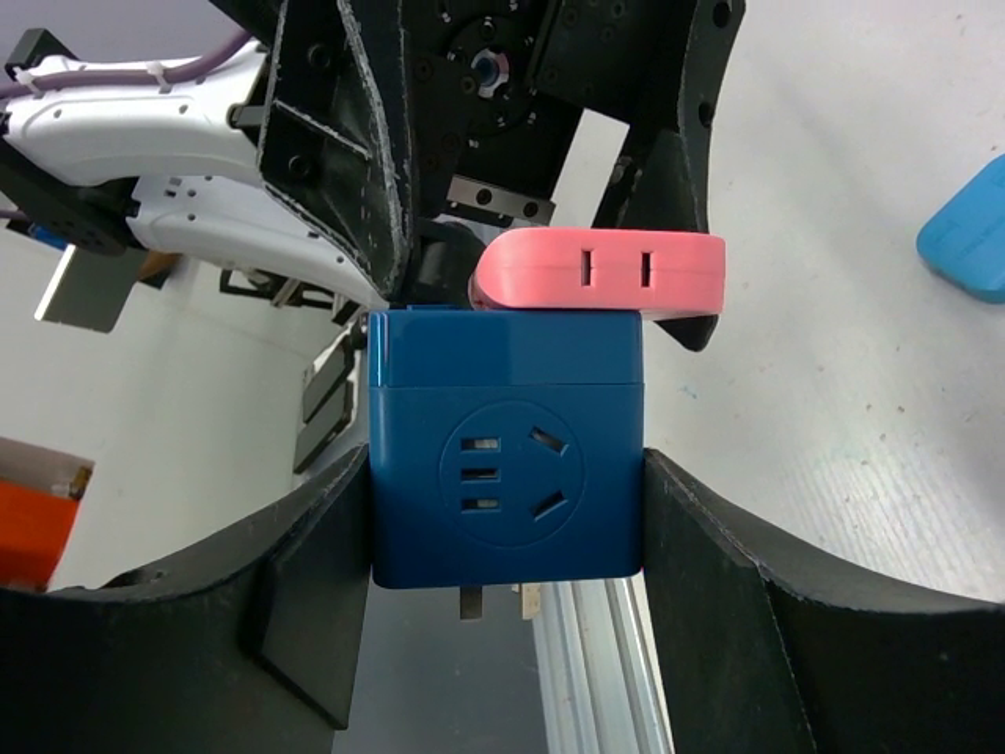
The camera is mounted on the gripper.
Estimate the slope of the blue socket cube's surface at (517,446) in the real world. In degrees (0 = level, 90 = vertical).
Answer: 64°
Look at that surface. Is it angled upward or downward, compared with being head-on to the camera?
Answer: down
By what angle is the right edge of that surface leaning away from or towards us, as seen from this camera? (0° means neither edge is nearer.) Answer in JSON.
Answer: {"direction": "away", "degrees": 7}
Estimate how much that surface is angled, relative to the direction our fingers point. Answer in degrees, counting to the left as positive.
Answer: -10
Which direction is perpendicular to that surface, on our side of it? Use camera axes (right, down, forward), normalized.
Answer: x=0.10, y=0.09, z=-0.99
